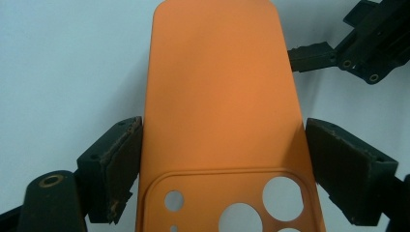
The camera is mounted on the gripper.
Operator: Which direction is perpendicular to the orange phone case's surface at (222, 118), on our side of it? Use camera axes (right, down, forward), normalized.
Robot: (0.01, -0.38, -0.92)
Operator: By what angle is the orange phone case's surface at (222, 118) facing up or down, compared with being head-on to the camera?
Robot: 22° up.
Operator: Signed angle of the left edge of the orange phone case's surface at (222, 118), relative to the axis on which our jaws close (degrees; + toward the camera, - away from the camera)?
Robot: 0
